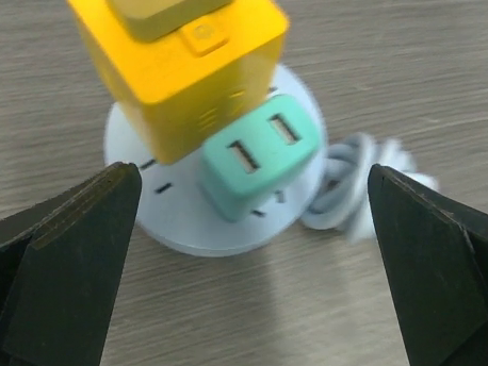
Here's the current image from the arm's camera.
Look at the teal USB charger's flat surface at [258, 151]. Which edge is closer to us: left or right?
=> left
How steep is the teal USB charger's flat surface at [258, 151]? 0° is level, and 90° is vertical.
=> 4°
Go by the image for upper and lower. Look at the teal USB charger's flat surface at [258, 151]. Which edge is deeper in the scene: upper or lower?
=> upper
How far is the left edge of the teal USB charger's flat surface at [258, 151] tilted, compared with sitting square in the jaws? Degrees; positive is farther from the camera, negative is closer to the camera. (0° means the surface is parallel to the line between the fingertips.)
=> -10
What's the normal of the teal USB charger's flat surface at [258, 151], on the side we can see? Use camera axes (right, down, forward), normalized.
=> [0.14, -0.19, -0.97]
